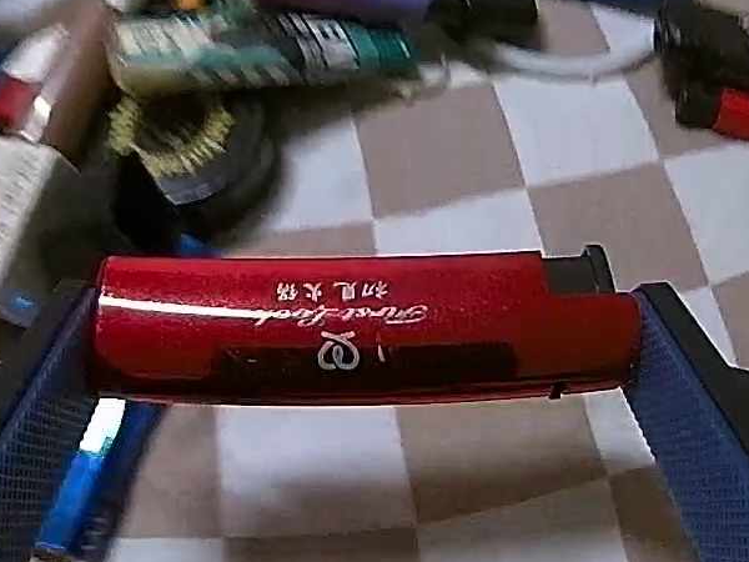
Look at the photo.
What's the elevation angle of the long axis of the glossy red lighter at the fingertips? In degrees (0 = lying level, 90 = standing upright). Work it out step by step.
Ends: right (638, 323); left (94, 321)
Axis, left to right (right, down, forward): [1.00, 0.00, 0.00]
Up: [-0.02, -0.41, -0.91]
Result: 1°

